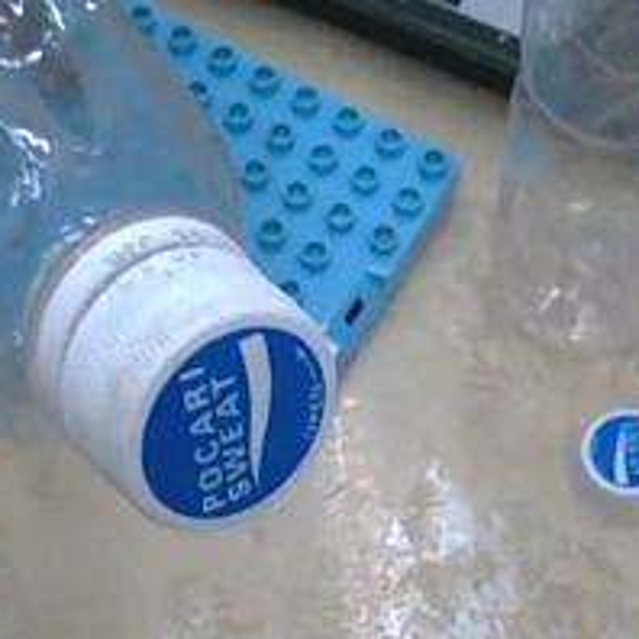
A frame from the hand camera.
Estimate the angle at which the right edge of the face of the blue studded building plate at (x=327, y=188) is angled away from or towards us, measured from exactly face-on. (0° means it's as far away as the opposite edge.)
1° away from us
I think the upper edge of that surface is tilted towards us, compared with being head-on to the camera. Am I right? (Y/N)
N
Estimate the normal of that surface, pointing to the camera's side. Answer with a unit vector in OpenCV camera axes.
(0.01, -0.51, -0.86)
